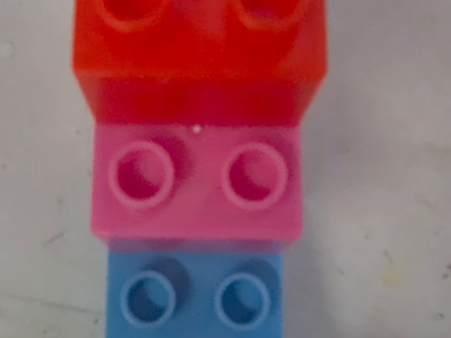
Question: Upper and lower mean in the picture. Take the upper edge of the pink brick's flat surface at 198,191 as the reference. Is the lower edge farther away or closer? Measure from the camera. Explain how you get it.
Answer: Normal (right, down, forward): (0.02, -0.20, -0.98)
Result: Closer

